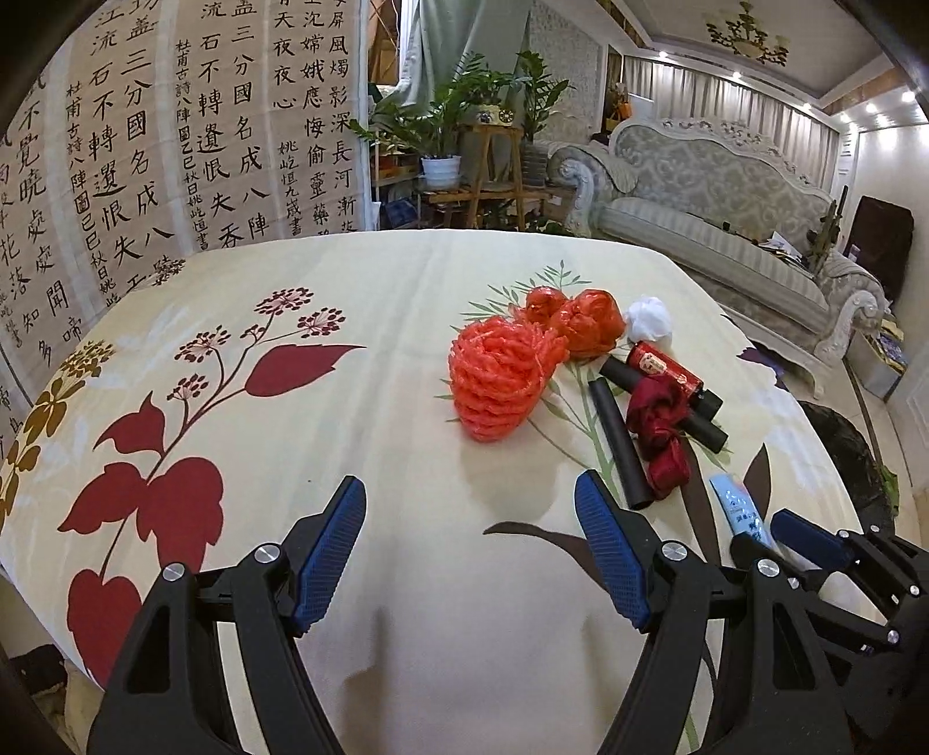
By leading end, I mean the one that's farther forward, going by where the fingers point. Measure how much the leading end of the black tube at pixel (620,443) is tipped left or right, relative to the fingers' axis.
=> 2 degrees left
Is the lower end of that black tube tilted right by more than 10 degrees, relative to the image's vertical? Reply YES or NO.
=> YES
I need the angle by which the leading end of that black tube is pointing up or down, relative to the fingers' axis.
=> 29 degrees up
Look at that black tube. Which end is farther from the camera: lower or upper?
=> Upper
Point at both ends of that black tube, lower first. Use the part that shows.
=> (642,509) and (595,379)
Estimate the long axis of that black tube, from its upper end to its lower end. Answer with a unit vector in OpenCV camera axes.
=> [0.02, 0.67, -0.75]
